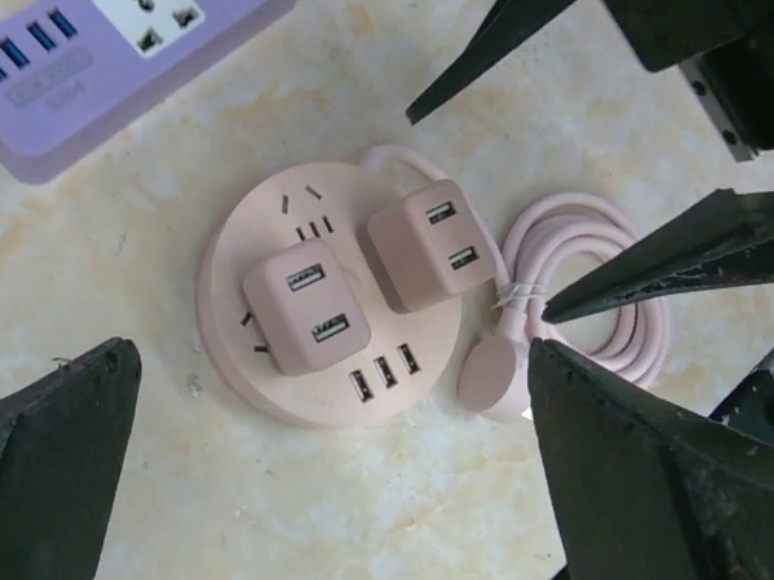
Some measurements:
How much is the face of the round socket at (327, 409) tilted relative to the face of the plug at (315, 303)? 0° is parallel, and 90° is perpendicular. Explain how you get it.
Normal (right, down, forward): [0.42, -0.21, -0.89]
Other normal: [0.30, -0.11, -0.95]
Result: 10°
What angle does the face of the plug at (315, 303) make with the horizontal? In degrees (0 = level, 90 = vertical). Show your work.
Normal (right, down, forward): [0.30, -0.11, -0.95]
Up: [0.43, -0.18, -0.89]
Result: 9°
